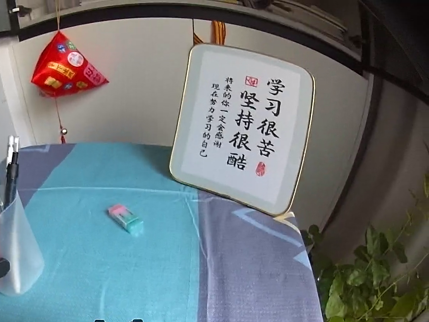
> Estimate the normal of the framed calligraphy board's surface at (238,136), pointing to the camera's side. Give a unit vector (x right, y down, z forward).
[-0.16, -0.05, -0.99]
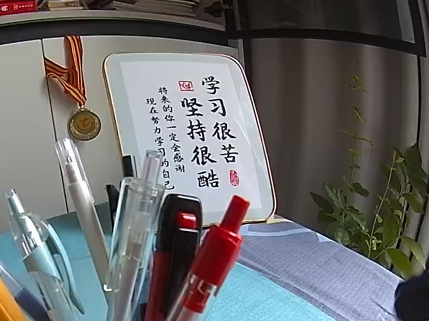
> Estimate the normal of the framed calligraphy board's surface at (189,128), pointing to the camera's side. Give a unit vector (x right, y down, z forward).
[0.41, -0.26, -0.87]
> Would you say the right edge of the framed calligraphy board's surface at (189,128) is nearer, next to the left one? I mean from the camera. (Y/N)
N
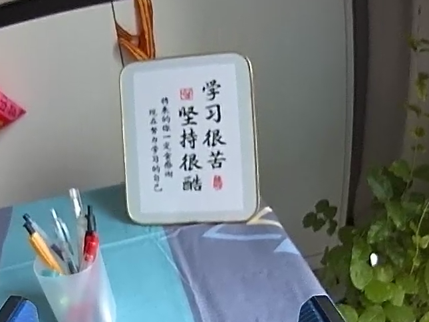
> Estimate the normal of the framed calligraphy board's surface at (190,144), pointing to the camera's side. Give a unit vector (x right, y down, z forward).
[-0.10, 0.02, -1.00]
